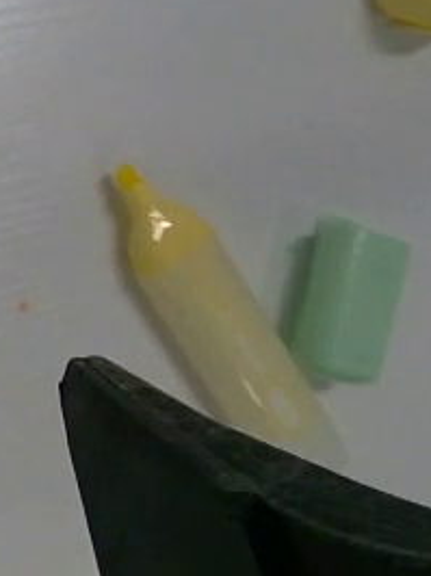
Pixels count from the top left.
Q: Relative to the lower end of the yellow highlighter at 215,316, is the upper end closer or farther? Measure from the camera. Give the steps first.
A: Ends: upper 121,167; lower 317,478
Axis, lower to upper (right, down, forward): [-0.47, -0.81, -0.36]
Result: closer
